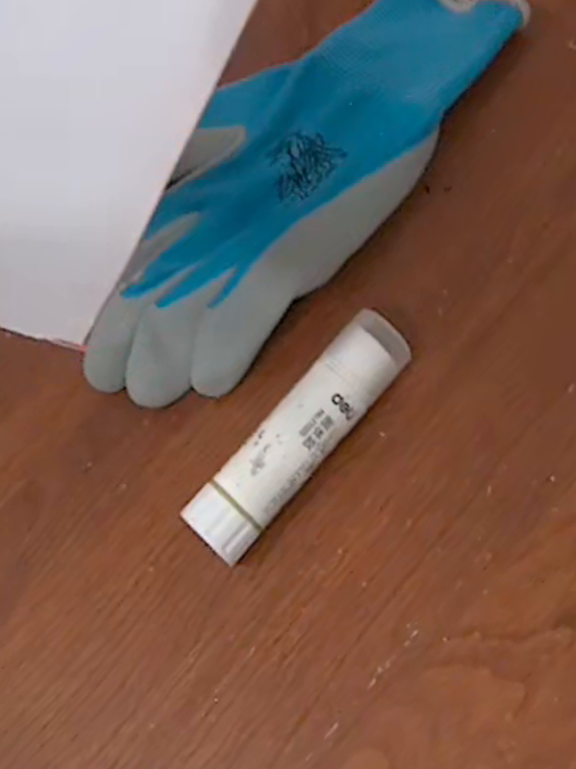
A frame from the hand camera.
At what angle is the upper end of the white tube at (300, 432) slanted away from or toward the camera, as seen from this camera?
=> Away from the camera by 7°.
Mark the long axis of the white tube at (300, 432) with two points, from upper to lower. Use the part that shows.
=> (391, 326) and (207, 542)
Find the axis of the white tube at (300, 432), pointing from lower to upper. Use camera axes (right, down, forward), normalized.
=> [0.67, -0.73, 0.14]
